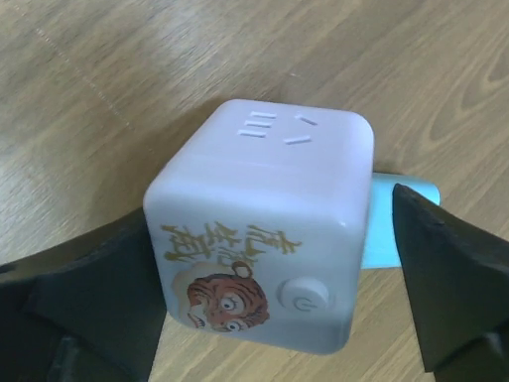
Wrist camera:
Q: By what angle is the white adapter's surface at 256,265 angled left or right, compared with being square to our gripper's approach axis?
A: 11 degrees left
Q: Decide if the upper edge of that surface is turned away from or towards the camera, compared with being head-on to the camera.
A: towards the camera
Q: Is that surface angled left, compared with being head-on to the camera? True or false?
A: true
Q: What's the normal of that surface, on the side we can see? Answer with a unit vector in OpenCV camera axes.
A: [-0.29, 0.54, -0.79]
